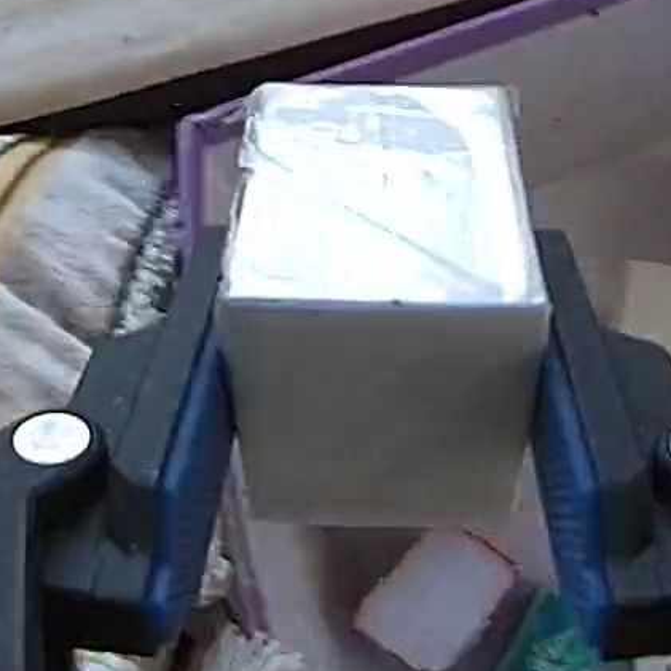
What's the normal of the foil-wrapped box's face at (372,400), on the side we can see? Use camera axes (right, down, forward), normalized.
(-0.09, 0.71, -0.70)
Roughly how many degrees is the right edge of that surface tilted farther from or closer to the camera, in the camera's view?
closer by 5 degrees
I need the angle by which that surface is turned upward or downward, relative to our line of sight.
down by 49 degrees
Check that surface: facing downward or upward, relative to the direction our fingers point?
down
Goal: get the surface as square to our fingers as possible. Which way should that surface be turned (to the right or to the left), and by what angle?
turn it right by 3 degrees
